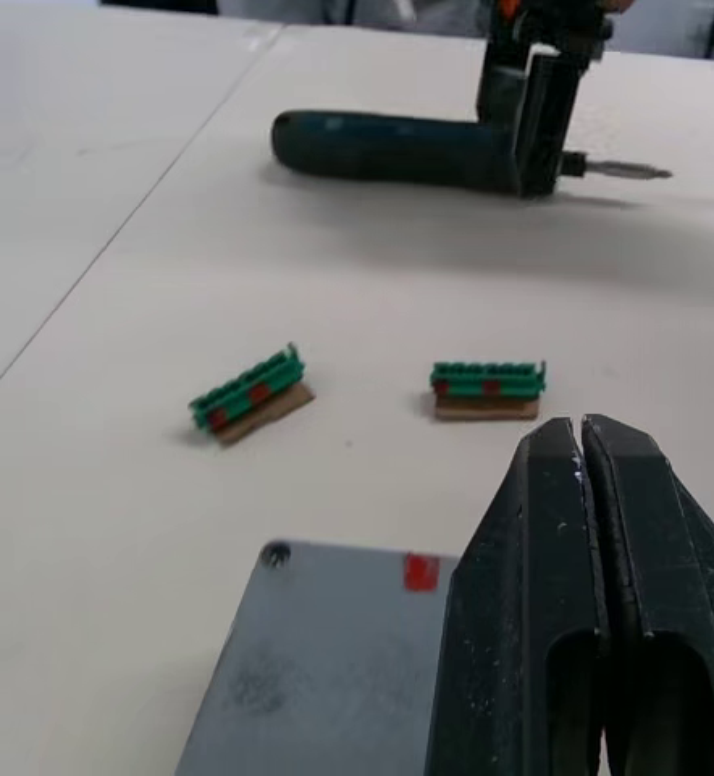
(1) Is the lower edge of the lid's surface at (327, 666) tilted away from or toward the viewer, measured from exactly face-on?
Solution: toward
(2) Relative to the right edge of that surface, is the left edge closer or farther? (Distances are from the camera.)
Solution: farther
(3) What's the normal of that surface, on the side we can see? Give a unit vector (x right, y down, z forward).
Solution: [-0.16, -0.66, -0.73]
